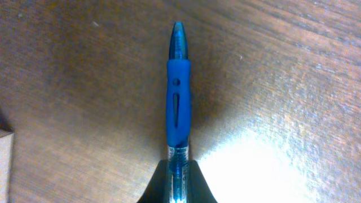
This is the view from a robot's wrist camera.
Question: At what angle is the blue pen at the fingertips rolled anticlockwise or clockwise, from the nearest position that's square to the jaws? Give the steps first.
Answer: Ends: upper (179, 22); lower (177, 202)
Axis, lower to upper (right, down, forward): (0.01, -1.00, -0.08)
Fingers: (0.00, -0.42, 0.91)
Result: 0°.

